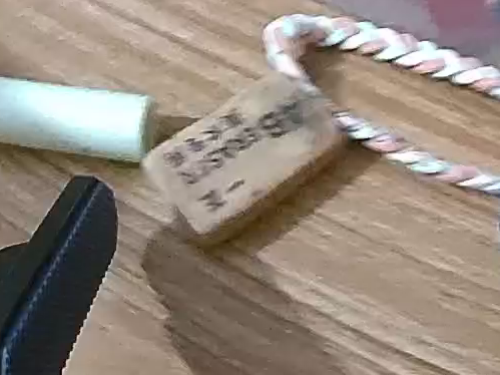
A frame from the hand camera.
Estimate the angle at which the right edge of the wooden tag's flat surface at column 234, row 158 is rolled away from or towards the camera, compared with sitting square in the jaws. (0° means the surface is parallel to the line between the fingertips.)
away by 2°
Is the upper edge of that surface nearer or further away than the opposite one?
further away
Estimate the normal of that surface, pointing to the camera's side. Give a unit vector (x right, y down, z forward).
(-0.04, -0.42, -0.91)
